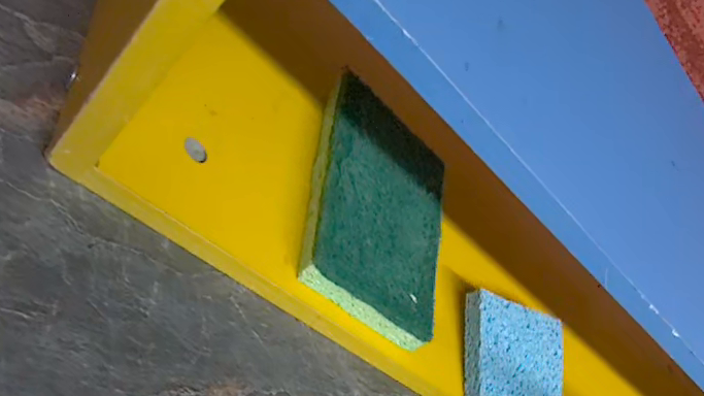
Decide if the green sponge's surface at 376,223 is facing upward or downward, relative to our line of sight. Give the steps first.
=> Normal (right, down, forward): [0.61, -0.47, -0.64]
Result: Up.
